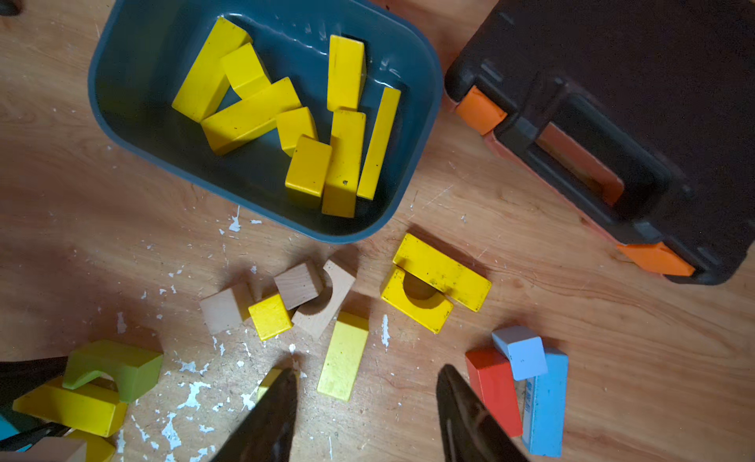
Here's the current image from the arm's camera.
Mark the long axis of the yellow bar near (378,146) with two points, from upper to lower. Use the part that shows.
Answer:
(393,88) and (364,198)
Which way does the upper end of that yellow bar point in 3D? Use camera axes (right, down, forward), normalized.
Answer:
x=0.28, y=-0.96, z=0.01
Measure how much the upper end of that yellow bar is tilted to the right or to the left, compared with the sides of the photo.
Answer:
To the right by 15 degrees
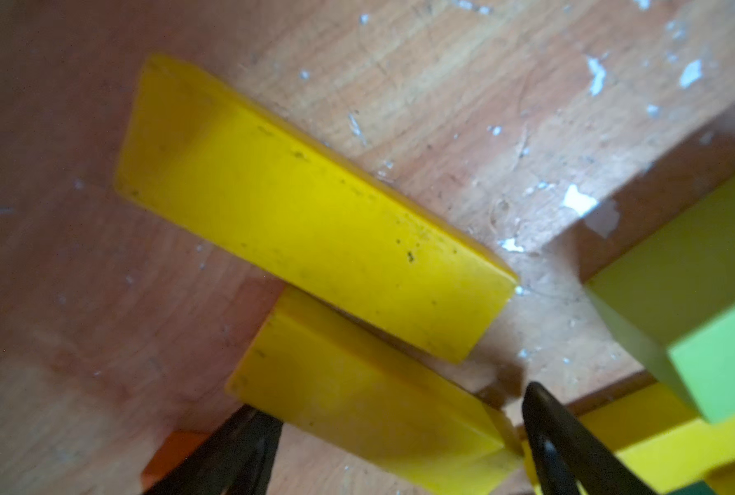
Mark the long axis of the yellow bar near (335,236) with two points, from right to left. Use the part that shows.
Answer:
(499,324) and (113,116)
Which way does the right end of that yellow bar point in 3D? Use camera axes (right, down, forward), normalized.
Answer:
x=0.89, y=0.45, z=0.10
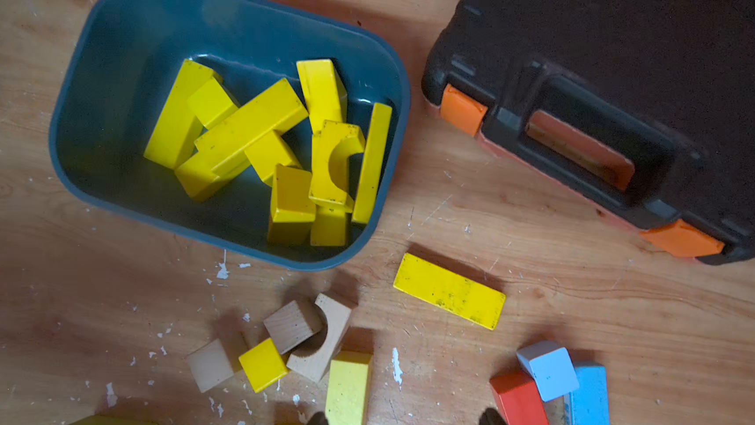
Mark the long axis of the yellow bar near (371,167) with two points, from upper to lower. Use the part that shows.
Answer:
(384,104) and (360,224)
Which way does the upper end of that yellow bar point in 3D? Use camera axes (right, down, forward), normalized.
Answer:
x=0.21, y=-0.96, z=0.19
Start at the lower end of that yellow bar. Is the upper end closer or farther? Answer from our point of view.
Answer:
Farther
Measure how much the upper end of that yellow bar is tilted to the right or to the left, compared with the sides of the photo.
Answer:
To the right by 11 degrees
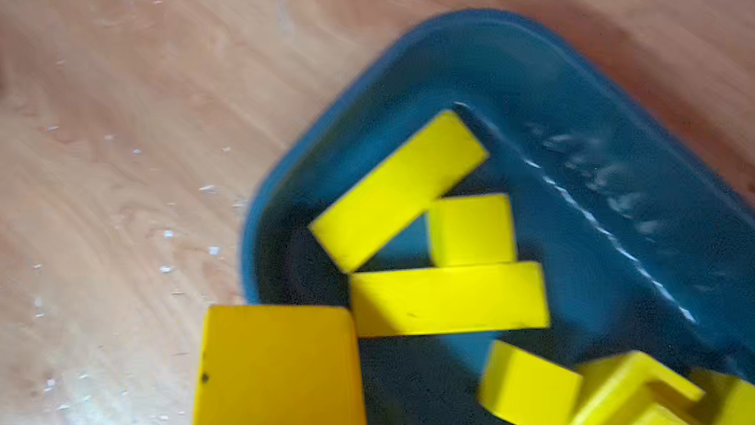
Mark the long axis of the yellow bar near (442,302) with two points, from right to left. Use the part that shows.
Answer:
(545,294) and (350,308)
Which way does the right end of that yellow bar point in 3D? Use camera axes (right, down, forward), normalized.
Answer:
x=0.99, y=-0.09, z=0.06
